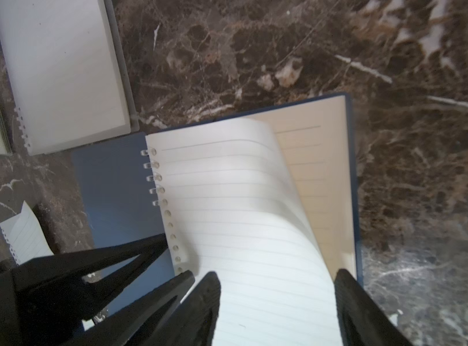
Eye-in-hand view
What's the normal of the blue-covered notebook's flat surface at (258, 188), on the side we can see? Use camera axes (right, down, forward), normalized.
x=-0.53, y=0.19, z=-0.82
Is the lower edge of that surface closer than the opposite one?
Nope
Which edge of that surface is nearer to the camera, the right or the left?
Right
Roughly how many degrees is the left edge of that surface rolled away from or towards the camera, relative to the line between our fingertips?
20° away
